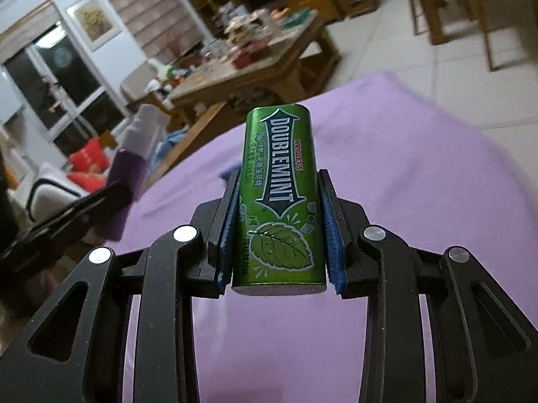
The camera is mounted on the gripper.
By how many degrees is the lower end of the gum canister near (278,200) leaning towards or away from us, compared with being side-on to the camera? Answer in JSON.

{"direction": "towards", "degrees": 26}

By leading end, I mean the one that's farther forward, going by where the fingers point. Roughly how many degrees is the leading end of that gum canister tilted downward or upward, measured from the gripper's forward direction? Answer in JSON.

{"direction": "up", "degrees": 35}

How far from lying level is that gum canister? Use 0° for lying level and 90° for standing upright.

17 deg.

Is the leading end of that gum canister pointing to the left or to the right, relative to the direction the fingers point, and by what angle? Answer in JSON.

{"direction": "left", "degrees": 1}

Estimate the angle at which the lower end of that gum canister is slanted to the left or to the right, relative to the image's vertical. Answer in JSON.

{"direction": "right", "degrees": 1}

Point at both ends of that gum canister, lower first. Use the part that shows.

(280,295) and (276,104)

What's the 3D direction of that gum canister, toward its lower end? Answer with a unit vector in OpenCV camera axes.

(0.00, 0.92, -0.38)

